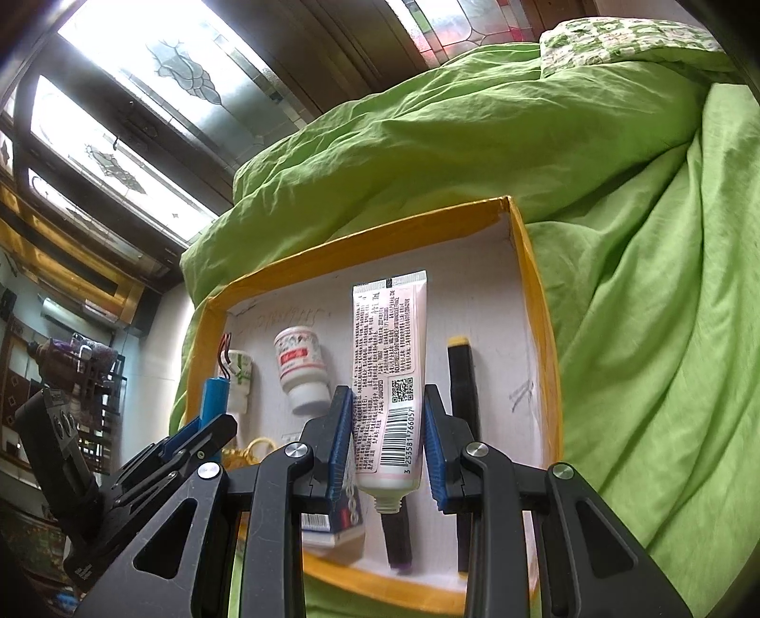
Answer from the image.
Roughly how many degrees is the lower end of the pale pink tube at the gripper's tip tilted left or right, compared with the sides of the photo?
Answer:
1° left
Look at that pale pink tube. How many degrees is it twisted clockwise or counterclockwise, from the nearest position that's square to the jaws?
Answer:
1° clockwise
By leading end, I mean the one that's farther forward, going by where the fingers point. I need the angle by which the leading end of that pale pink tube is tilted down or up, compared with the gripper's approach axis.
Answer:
55° up
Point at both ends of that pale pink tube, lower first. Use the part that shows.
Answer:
(386, 514) and (390, 269)
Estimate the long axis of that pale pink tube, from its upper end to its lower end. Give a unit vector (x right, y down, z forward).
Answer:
(-0.02, 0.92, -0.39)
